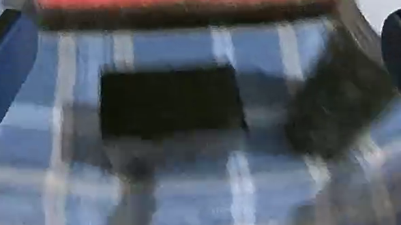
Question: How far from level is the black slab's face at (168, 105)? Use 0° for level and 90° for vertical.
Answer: 1 degree

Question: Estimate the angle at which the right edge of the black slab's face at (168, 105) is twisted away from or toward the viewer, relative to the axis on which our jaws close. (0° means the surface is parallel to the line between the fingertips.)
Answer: away by 5 degrees

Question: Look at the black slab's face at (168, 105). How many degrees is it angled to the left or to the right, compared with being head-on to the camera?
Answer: right by 2 degrees

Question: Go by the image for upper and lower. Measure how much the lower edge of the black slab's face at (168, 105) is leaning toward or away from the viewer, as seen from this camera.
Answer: toward by 23 degrees

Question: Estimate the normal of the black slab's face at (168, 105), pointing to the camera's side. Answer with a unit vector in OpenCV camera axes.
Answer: x=0.09, y=-0.37, z=-0.92

